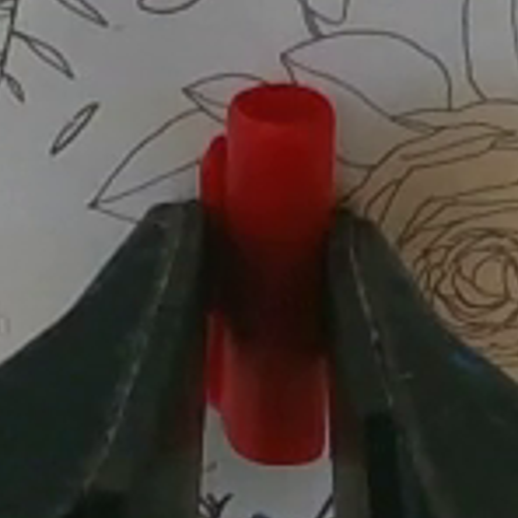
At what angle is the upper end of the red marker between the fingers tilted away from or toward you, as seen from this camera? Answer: 25 degrees toward
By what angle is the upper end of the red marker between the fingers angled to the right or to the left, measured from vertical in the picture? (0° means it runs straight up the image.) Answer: 1 degree right
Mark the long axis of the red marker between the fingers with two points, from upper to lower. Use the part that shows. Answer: (274, 85) and (265, 463)
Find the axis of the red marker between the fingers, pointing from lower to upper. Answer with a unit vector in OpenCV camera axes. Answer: (0.02, -0.91, -0.41)
